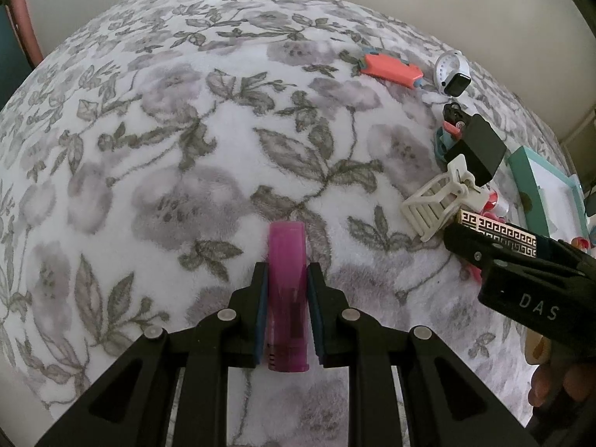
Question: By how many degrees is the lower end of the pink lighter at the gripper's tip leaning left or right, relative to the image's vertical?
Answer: right by 1 degree

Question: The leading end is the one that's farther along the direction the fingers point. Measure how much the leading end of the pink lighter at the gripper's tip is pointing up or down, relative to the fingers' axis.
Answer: up by 55 degrees

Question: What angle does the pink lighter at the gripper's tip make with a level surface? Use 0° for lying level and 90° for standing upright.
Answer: 3 degrees

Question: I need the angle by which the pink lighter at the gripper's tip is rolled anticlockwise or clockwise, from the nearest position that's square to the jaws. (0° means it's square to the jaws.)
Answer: anticlockwise by 1 degree

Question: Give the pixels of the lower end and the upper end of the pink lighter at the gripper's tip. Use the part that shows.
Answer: (x=288, y=372) and (x=285, y=221)

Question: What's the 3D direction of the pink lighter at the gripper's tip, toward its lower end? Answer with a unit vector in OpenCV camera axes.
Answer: [0.03, 0.96, -0.28]

